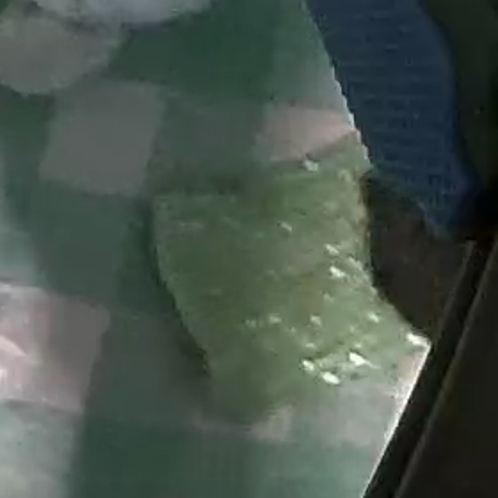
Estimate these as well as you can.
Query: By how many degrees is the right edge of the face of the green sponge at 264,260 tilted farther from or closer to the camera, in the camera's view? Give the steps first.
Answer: Normal (right, down, forward): (0.10, -0.05, -0.99)
Result: farther by 7°
